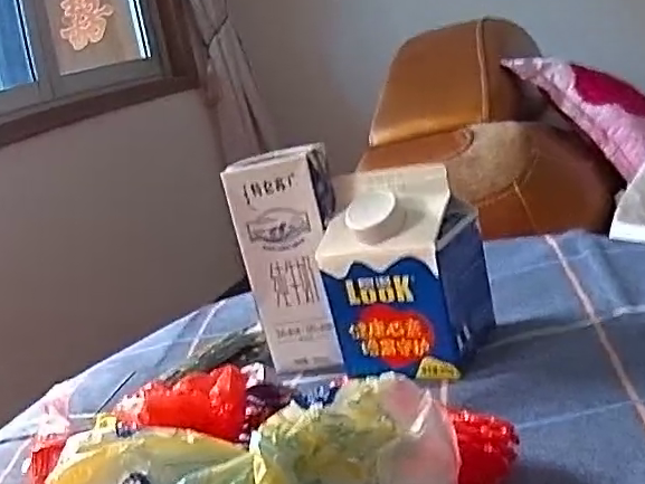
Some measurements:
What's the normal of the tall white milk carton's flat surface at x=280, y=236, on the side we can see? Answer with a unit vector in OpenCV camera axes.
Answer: (-0.27, 0.29, -0.92)
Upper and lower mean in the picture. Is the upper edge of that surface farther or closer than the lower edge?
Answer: closer
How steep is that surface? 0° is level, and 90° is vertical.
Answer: 89°
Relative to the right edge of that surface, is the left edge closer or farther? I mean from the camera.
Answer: farther
